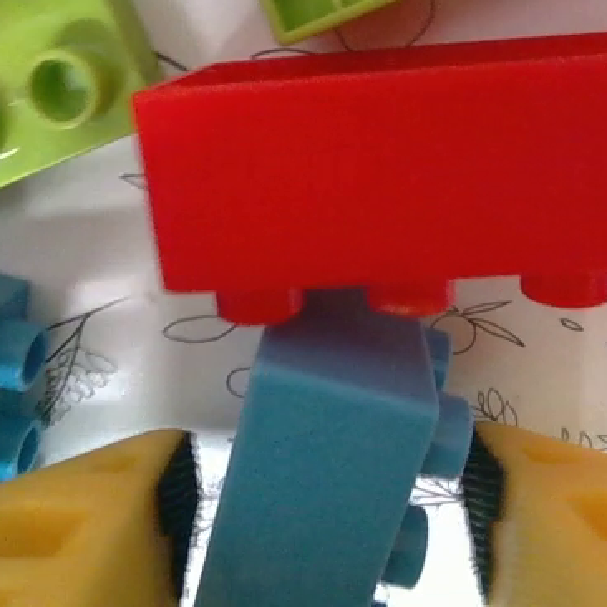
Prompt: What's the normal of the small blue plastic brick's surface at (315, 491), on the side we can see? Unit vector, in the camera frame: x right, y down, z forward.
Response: [-0.11, 0.37, -0.92]

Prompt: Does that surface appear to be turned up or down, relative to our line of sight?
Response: Down.

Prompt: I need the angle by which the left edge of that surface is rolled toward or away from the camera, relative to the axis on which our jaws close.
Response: 5° away.

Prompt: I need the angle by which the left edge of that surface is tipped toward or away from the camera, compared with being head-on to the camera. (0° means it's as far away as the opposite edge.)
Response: 7° away.

